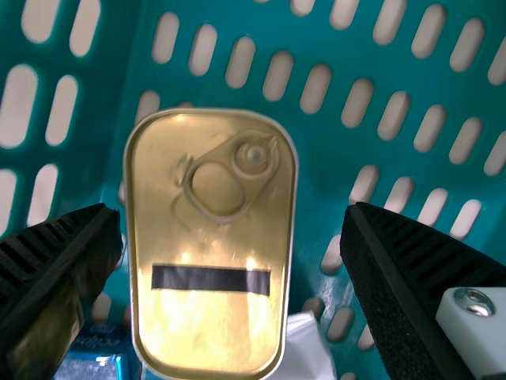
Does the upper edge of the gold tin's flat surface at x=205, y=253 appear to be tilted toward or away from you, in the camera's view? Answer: toward
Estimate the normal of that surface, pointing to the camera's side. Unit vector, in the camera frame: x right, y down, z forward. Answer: x=-0.05, y=0.15, z=-0.99
